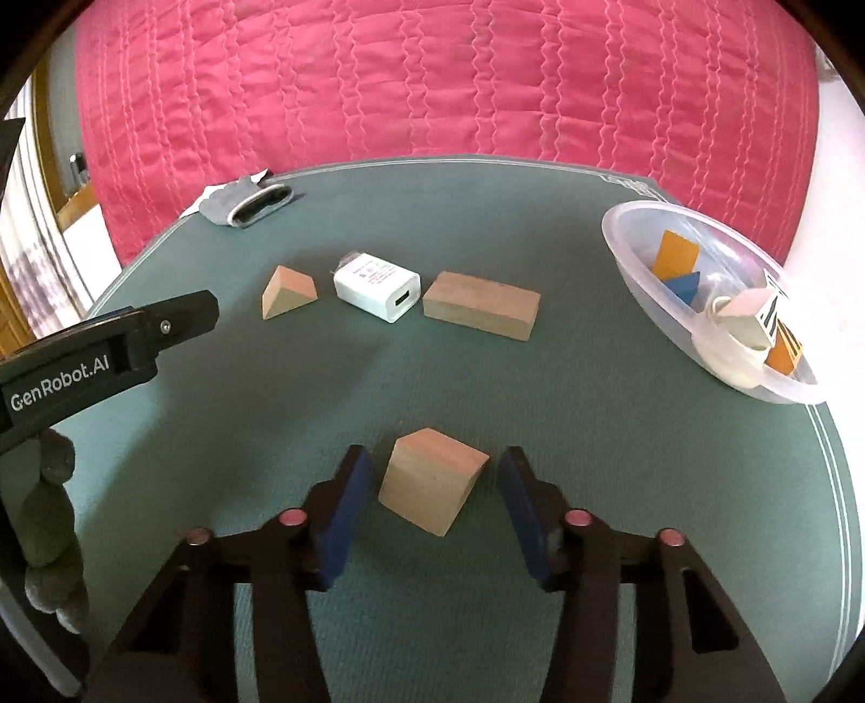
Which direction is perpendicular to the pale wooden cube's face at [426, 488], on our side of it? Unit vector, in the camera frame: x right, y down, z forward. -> [-0.43, 0.01, -0.90]
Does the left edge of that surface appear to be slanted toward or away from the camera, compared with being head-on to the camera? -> Away from the camera.
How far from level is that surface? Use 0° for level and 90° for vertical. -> 48°.
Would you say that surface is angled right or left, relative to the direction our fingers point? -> Left.
